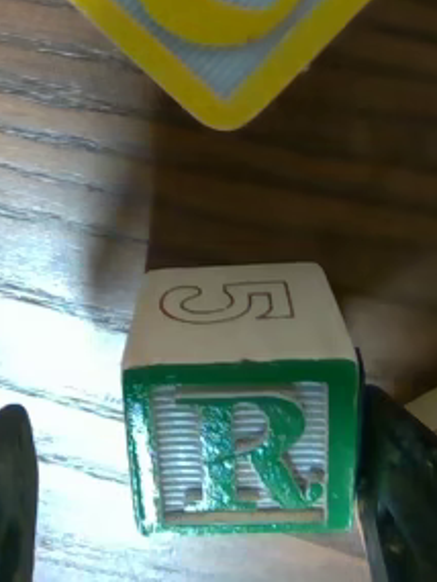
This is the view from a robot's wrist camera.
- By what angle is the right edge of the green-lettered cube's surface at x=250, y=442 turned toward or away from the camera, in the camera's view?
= away by 3°
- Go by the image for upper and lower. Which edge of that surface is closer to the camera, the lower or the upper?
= upper
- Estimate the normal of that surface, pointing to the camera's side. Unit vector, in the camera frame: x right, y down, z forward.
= [0.01, 0.39, -0.92]
